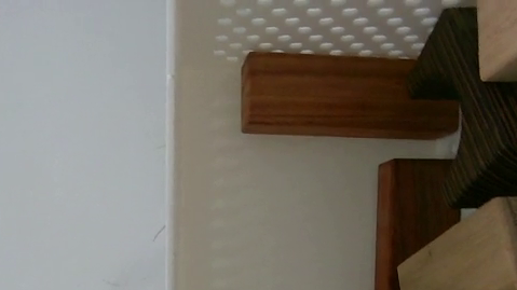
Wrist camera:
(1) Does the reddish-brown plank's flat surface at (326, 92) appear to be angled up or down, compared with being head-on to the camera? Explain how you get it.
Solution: Normal (right, down, forward): x=0.25, y=-0.15, z=-0.96
Result: Up
